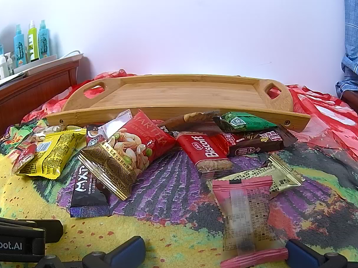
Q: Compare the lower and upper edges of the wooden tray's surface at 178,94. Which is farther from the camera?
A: The upper edge.
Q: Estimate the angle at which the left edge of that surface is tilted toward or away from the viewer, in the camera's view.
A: Away from the viewer by 4 deg.
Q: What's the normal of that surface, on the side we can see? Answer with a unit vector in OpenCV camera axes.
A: [-0.03, -0.92, -0.40]
